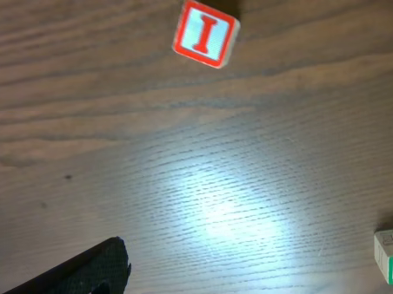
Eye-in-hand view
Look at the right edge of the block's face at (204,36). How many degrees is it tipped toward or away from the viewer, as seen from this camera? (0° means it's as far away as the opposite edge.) 8° toward
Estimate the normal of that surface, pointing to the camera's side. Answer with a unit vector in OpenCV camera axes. (-0.16, 0.38, -0.91)
